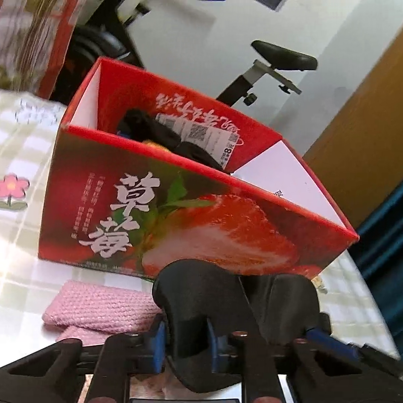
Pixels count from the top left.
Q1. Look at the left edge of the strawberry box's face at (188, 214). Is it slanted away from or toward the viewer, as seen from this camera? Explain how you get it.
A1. Normal (right, down, forward): [0.19, 0.63, -0.76]
Result: toward the viewer

